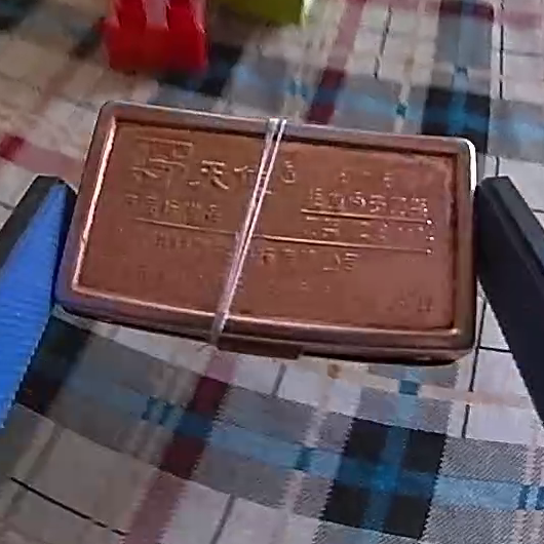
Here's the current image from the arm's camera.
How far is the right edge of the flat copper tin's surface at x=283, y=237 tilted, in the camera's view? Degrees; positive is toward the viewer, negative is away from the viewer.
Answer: 0
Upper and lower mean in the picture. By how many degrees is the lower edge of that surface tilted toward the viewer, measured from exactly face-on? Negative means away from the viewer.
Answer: 17
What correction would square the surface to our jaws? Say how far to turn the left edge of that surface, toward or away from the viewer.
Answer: turn it toward the viewer by 1 deg
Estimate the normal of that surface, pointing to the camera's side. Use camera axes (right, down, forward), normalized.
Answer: [-0.01, -0.25, -0.97]
